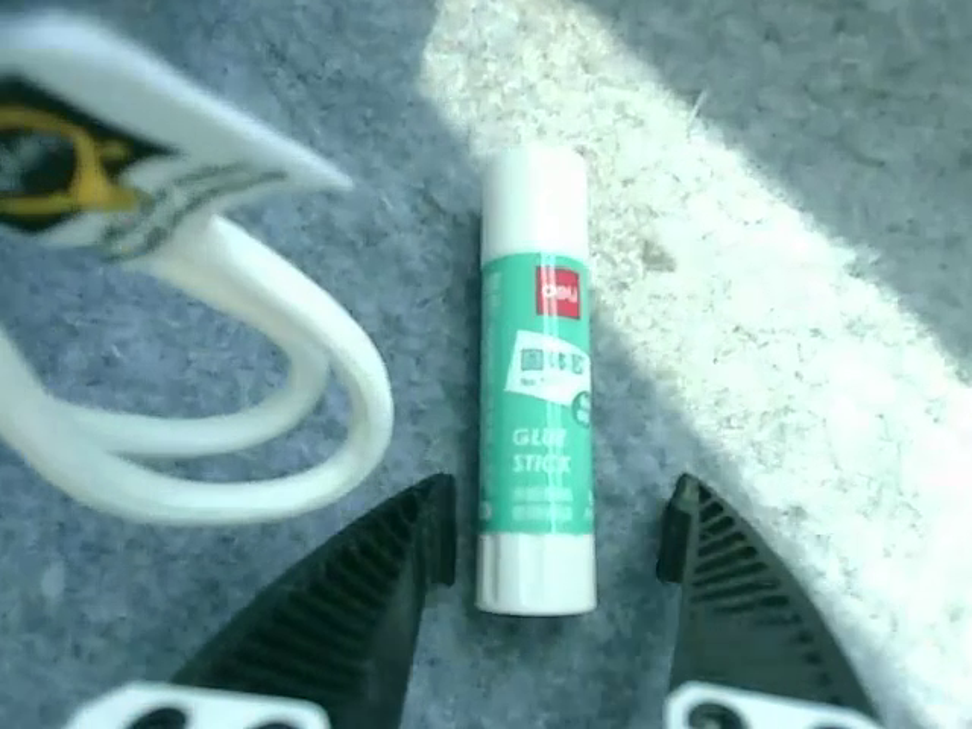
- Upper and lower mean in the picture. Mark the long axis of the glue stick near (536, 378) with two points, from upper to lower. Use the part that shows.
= (532, 146) and (540, 614)
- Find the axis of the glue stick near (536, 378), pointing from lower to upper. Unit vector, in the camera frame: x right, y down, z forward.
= [0.00, -0.97, 0.23]
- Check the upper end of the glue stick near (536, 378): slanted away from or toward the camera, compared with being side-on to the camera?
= Away.
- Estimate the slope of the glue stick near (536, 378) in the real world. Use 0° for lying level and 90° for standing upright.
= 0 degrees.
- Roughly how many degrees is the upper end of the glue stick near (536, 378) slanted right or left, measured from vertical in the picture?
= 1 degree left.
